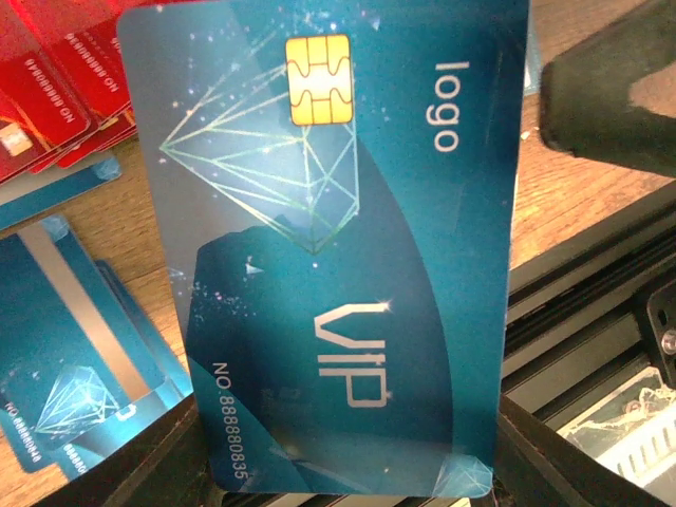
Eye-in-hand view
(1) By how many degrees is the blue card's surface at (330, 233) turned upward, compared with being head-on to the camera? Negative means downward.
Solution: -16
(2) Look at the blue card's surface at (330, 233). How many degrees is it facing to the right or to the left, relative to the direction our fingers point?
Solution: to the left by 3 degrees
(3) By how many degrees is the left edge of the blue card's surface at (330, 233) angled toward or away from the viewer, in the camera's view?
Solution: away from the viewer by 5 degrees
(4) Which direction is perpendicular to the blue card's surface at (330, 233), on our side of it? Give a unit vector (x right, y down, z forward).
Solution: [-0.06, 0.32, -0.94]
